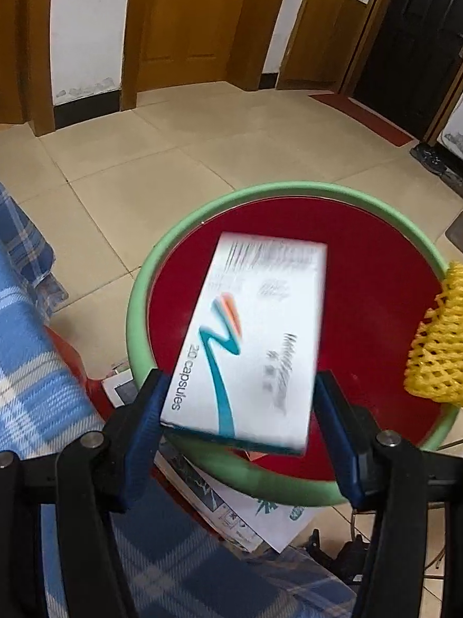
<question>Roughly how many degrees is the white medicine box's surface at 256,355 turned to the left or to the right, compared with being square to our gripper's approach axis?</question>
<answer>3° to the left.</answer>
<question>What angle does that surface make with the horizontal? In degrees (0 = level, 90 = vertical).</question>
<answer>15°.</answer>
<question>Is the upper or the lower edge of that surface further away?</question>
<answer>The upper edge.</answer>
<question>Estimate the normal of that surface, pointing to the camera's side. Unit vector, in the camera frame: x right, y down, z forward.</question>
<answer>x=-0.06, y=-0.43, z=-0.90</answer>
